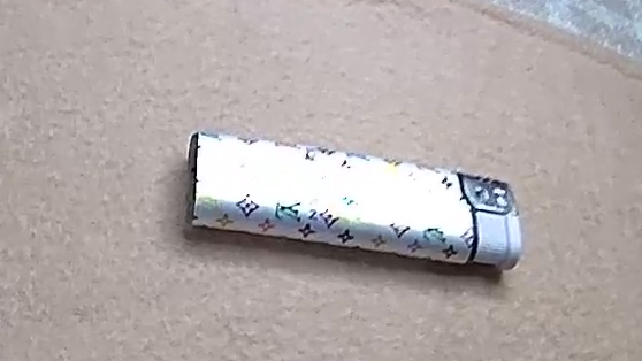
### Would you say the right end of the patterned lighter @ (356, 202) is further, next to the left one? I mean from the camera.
Yep.

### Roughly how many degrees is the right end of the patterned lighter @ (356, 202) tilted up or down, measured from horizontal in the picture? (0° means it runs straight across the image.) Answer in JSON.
{"direction": "down", "degrees": 11}

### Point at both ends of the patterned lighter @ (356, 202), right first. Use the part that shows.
(524, 237) and (185, 173)

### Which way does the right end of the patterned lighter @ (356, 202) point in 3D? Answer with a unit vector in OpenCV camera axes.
x=0.96, y=0.16, z=0.22

